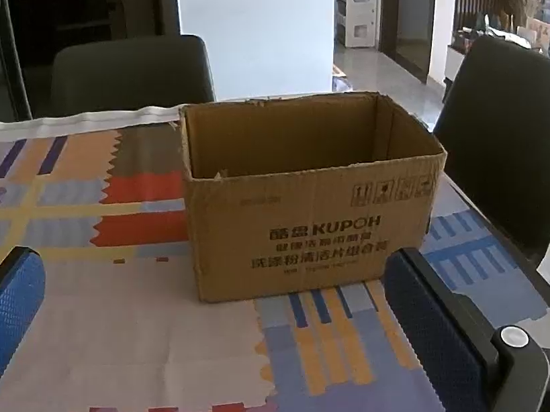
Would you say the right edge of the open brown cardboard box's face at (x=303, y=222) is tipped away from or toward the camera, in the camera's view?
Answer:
away from the camera
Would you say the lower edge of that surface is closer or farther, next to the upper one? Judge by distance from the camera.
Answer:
farther
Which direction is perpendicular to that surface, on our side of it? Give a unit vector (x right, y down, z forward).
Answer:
x=0.19, y=0.62, z=-0.76
